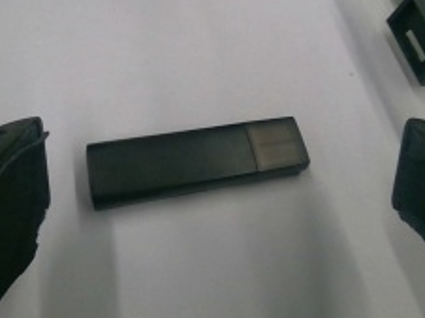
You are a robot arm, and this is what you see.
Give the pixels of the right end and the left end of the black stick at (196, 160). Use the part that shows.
(305, 141) and (87, 178)
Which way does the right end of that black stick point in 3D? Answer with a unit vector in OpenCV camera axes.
(0.97, -0.17, 0.19)
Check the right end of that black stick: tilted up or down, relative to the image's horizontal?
up
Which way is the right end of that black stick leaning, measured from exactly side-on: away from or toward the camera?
away
